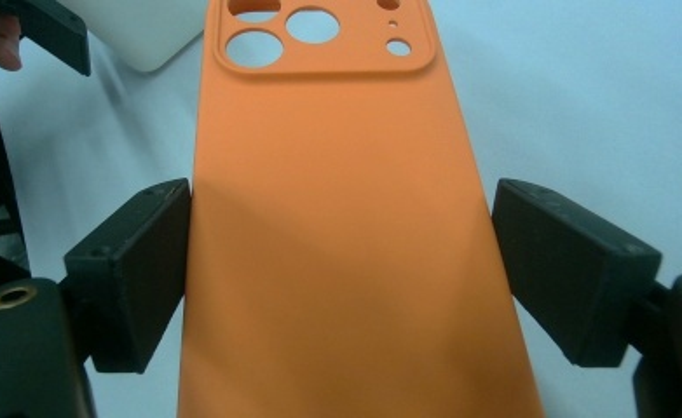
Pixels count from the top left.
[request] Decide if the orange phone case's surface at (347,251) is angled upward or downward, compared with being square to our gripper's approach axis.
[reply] Up
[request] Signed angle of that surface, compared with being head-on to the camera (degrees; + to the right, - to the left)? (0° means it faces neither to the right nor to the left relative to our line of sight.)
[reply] 7
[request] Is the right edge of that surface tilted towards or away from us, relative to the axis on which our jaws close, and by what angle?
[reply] 2 degrees away
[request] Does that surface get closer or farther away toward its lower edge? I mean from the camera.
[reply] Closer
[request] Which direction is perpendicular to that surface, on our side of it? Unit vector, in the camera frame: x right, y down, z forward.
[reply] (0.10, -0.36, -0.93)
